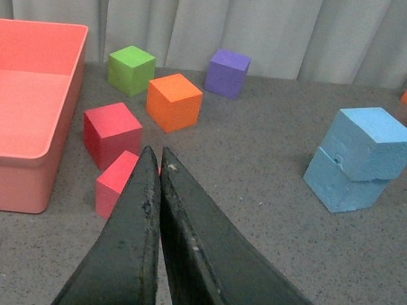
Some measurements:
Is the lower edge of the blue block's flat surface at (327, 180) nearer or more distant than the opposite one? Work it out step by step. Normal (right, down, forward): (-0.90, 0.17, -0.40)
Result: More distant
